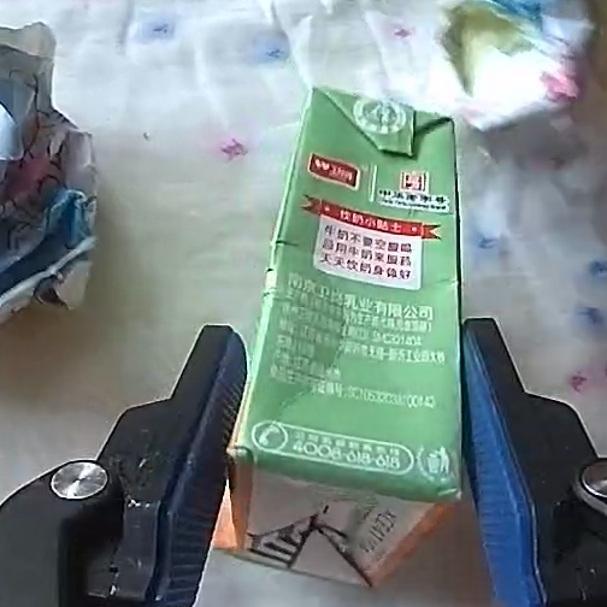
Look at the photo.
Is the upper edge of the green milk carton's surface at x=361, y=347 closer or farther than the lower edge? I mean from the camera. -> Farther.
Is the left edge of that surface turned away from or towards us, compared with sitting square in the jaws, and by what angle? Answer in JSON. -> {"direction": "towards", "degrees": 8}
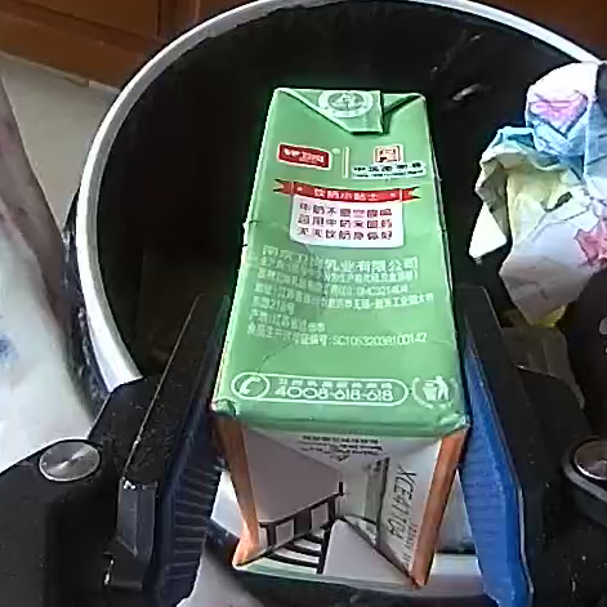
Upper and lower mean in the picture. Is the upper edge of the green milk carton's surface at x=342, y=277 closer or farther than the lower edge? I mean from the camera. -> Farther.
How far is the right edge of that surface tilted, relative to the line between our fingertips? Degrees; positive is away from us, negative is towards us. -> 0
